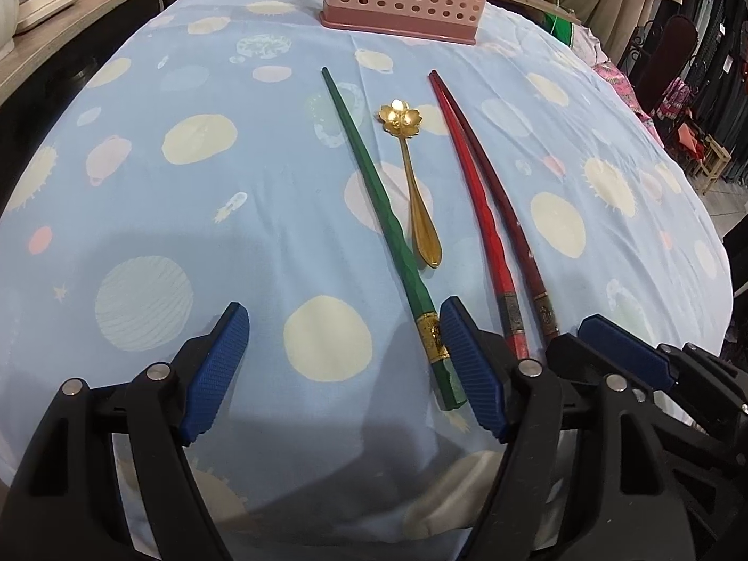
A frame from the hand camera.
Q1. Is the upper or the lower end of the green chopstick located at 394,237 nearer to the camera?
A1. lower

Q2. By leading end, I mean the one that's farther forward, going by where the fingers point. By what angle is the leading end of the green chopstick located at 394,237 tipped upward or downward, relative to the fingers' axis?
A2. up by 37°

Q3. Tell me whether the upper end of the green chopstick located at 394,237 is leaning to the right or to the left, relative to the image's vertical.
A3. left

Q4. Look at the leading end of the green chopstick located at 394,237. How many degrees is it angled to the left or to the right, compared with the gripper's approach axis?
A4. left by 16°

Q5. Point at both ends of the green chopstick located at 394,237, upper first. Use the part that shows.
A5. 323,67 and 456,408

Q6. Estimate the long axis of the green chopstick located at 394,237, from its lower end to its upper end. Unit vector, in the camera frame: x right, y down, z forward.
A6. x=-0.28, y=-0.87, z=0.41

